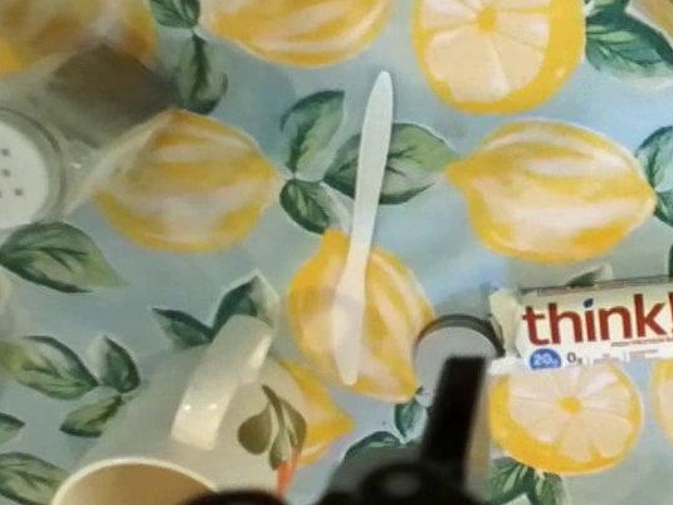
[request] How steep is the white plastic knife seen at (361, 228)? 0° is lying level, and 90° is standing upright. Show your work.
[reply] Ends: lower (338, 383); upper (384, 71)
Axis, upper to lower (right, down, forward): (-0.12, 0.90, 0.42)
Up: (-0.21, 0.38, -0.90)
Result: 0 degrees
